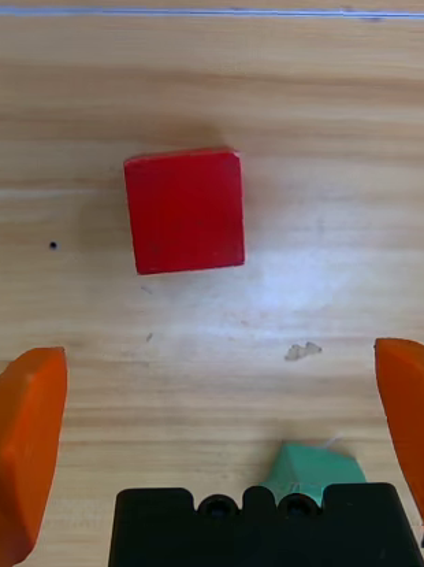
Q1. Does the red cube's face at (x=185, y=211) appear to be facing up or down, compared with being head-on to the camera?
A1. down

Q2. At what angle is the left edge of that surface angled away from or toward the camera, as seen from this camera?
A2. toward the camera by 2 degrees

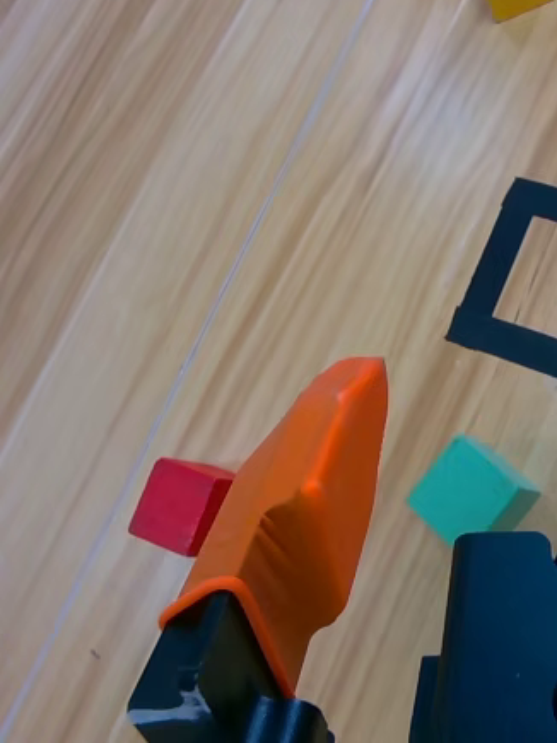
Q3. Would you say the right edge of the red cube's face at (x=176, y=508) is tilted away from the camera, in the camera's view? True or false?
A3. false

